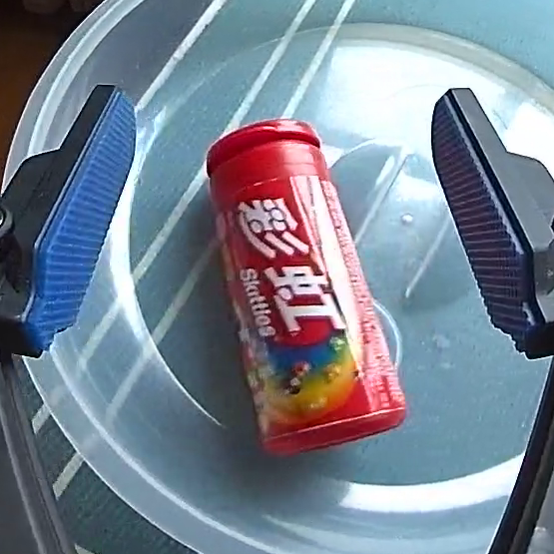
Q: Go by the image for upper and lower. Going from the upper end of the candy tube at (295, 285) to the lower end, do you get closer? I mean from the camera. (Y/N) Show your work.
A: Ends: lower (335, 446); upper (258, 121)
Axis, upper to lower (right, down, forward): (0.19, 0.94, -0.30)
Result: Y
